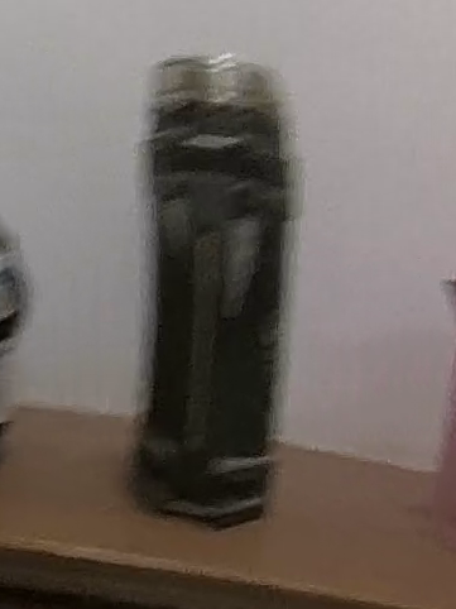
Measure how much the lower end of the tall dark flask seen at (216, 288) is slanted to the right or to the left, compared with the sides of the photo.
1° left
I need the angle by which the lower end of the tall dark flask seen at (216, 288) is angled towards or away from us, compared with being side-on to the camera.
1° away
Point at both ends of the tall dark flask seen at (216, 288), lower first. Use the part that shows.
(200, 523) and (204, 54)
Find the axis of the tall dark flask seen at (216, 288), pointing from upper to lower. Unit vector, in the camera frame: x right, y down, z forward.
x=-0.08, y=1.00, z=0.04
